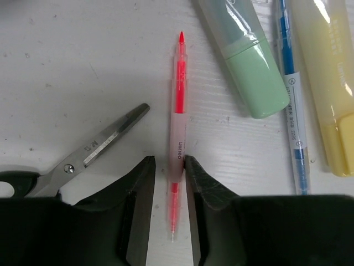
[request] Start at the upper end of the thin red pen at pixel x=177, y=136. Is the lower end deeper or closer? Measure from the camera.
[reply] Deeper.
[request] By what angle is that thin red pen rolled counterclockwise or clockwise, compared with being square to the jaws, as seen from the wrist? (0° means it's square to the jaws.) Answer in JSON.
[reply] {"direction": "CW", "degrees": 4}
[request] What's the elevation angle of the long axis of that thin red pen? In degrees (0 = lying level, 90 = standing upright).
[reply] 2°.
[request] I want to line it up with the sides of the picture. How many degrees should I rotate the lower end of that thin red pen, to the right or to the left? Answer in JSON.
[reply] {"turn": "right", "degrees": 3}
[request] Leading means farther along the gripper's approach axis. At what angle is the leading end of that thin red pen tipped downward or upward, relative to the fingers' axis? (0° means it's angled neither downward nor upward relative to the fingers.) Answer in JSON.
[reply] {"direction": "up", "degrees": 60}
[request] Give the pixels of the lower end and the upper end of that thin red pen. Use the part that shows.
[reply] x=172, y=240 and x=182, y=32
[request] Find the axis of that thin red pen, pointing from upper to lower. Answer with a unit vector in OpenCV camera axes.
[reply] [-0.04, 0.94, 0.35]
